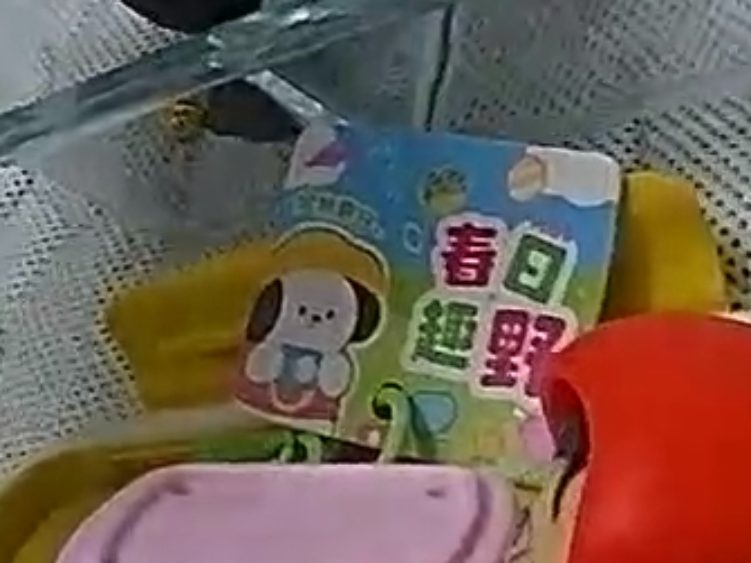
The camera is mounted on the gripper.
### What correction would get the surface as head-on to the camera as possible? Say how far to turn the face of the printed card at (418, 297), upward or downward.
turn it 17° downward

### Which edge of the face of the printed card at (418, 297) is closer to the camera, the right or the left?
the right edge

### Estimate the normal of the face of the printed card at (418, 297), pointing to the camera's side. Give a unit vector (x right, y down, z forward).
x=-0.55, y=-0.26, z=-0.79

